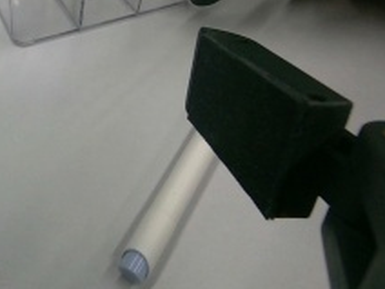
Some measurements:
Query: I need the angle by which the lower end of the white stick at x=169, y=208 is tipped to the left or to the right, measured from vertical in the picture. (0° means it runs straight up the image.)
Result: left by 30 degrees
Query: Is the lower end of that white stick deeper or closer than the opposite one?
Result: closer
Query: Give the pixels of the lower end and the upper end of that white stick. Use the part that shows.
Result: x=127, y=279 and x=208, y=138
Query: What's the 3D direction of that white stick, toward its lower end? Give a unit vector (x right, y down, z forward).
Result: x=-0.39, y=0.67, z=-0.63
